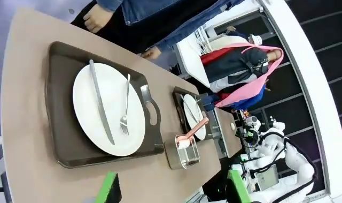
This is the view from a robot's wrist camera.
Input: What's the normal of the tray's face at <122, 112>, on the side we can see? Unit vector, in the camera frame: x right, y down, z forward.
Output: [0.81, -0.35, -0.47]
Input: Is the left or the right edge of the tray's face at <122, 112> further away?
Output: right
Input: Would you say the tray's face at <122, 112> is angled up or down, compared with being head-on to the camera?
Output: up
